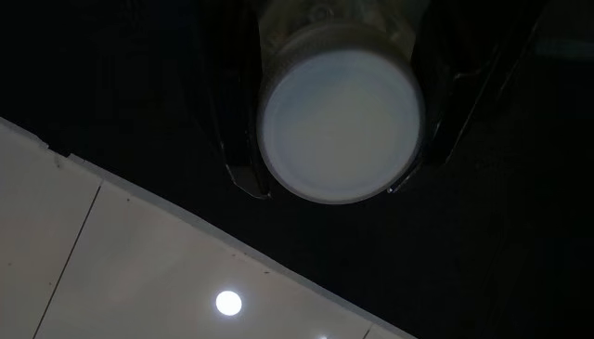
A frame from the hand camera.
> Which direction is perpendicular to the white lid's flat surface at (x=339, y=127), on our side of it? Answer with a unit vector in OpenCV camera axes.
[-0.02, 0.45, -0.89]
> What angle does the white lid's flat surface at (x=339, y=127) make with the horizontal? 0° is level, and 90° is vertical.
24 degrees
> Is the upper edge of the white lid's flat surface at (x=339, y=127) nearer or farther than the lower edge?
Nearer
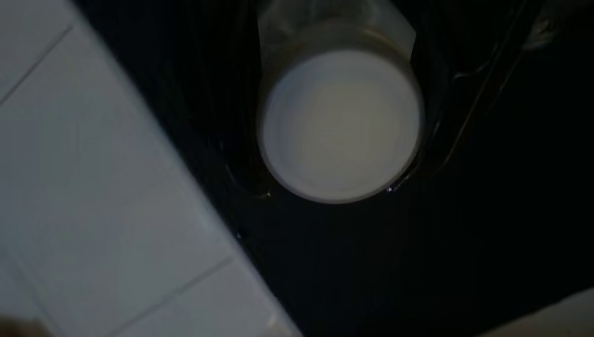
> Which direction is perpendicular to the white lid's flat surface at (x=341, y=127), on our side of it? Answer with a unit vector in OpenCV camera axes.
[0.00, 0.31, -0.95]
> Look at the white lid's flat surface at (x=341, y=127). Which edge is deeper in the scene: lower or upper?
Lower
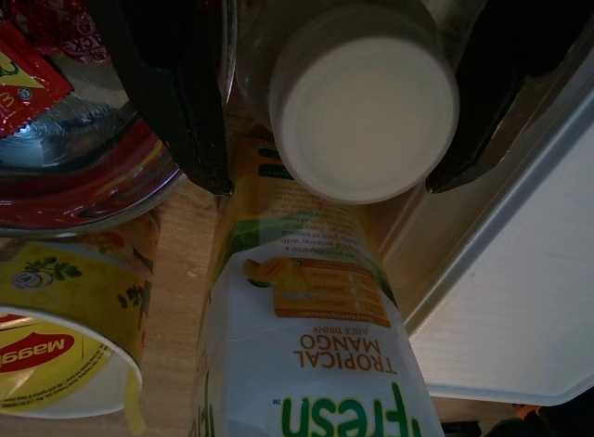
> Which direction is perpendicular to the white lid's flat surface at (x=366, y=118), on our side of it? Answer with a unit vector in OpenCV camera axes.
[0.10, 0.60, -0.80]
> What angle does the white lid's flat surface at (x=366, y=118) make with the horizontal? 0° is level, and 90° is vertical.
5 degrees
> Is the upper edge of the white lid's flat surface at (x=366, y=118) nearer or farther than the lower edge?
Nearer
